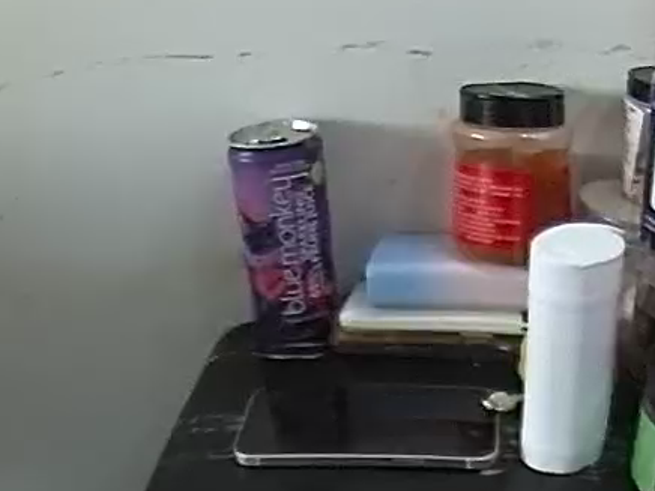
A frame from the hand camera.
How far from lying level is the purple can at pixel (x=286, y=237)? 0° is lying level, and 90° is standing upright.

88 degrees.

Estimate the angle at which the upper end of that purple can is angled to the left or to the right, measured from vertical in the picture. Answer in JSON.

{"direction": "left", "degrees": 7}

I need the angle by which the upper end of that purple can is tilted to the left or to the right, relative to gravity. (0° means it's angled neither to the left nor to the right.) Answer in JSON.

{"direction": "right", "degrees": 1}

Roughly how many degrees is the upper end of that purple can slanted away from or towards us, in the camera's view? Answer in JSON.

{"direction": "towards", "degrees": 23}

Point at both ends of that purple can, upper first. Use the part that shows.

(x=271, y=120) and (x=301, y=355)

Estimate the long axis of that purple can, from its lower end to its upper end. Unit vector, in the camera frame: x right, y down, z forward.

(-0.09, -0.92, -0.39)

